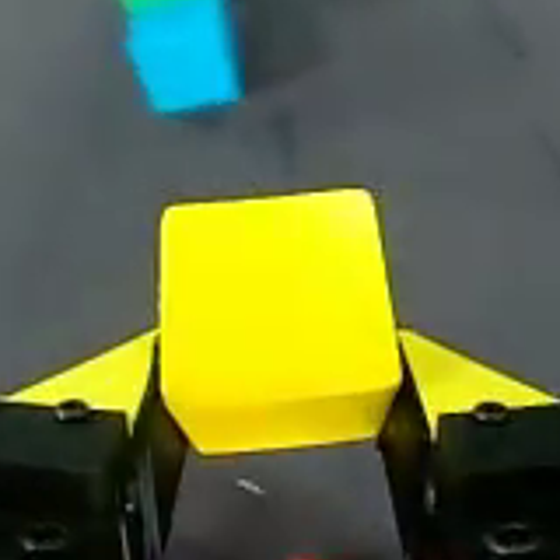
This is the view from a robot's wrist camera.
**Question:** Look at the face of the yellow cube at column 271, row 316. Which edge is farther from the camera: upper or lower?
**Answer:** upper

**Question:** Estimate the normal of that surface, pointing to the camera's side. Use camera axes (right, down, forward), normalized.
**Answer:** (-0.01, -0.38, -0.92)

